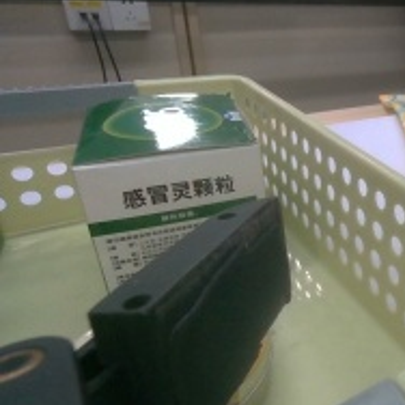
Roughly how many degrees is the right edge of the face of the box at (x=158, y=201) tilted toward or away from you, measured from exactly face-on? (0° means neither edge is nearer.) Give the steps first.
Normal (right, down, forward): [0.12, 0.42, -0.90]
Result: Away by 4°

